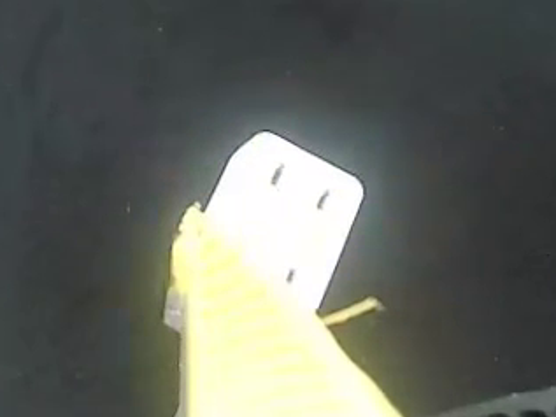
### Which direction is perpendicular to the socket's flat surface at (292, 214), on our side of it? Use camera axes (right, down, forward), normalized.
(0.33, -0.29, -0.90)

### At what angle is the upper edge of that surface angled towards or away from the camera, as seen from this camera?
18° away

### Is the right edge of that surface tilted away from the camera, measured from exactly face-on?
yes

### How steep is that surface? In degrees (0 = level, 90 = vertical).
1°

